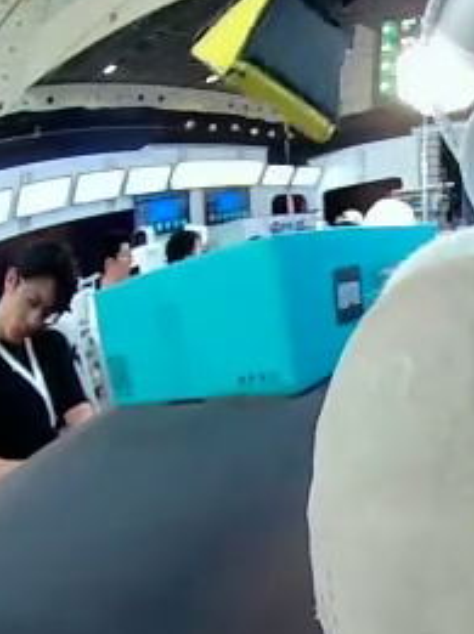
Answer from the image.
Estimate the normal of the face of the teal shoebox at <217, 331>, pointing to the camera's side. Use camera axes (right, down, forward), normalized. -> x=-0.65, y=0.22, z=-0.73
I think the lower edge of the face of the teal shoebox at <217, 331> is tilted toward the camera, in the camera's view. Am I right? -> no
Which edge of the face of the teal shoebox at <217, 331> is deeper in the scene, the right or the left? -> left
